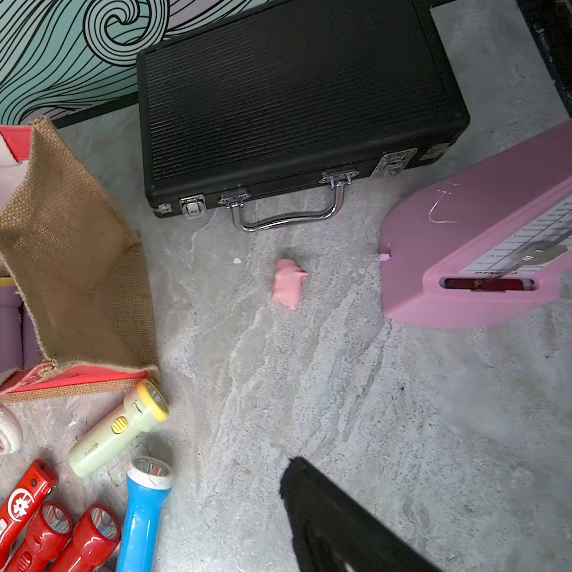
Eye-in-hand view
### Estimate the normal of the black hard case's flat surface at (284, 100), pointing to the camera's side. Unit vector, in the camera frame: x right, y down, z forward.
[0.14, -0.26, -0.96]

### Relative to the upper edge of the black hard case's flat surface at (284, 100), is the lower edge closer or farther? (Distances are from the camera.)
closer

